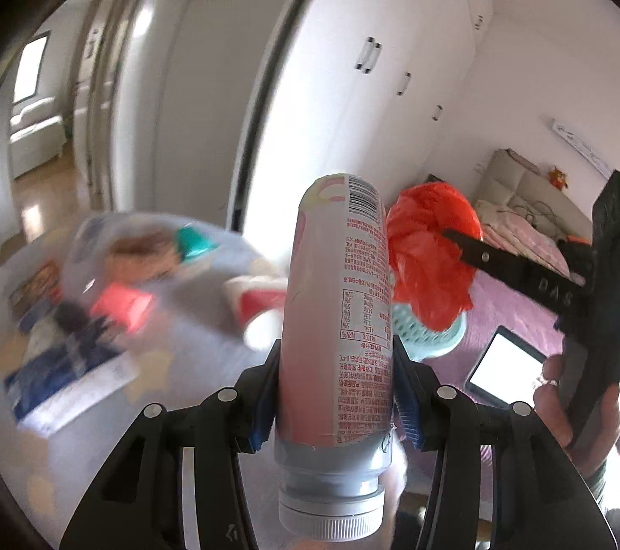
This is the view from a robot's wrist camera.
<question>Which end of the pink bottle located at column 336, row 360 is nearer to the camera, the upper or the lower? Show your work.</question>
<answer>Ends: upper column 337, row 173; lower column 335, row 541
Axis, lower to upper (right, down, forward): [0.05, -0.88, 0.46]
Result: lower</answer>
